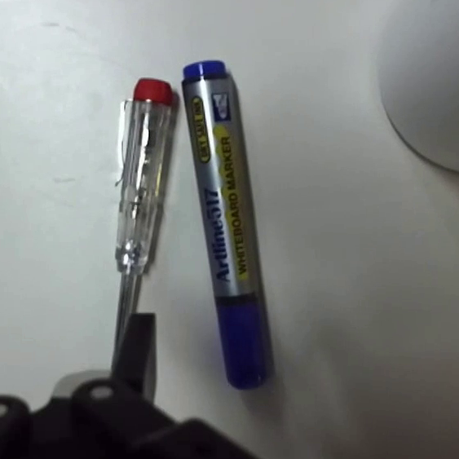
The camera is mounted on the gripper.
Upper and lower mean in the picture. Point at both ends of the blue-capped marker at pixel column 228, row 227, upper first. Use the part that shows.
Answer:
column 208, row 60 and column 248, row 389
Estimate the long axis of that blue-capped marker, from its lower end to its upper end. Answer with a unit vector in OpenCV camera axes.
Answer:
[-0.12, -0.99, -0.11]
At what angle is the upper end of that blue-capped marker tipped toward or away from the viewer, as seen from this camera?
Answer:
7 deg toward
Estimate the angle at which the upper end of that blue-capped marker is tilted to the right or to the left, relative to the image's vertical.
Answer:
7 deg left
